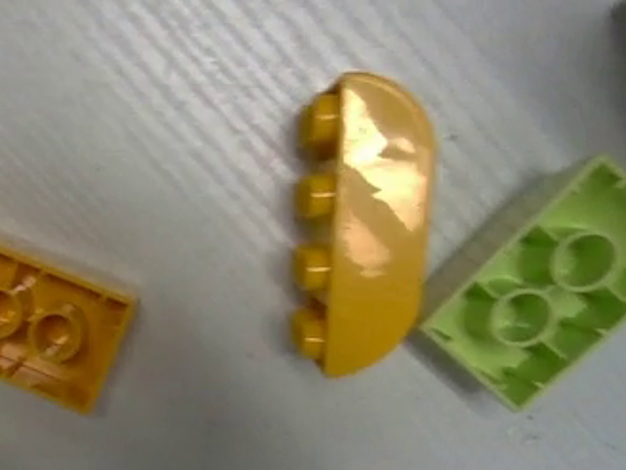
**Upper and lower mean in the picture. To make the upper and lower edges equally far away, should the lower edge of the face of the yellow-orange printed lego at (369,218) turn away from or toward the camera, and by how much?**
Turn it toward the camera by 1 deg.

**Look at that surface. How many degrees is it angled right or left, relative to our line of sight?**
Right by 14 deg.

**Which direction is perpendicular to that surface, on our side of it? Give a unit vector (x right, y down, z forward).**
[0.18, 0.04, -0.98]

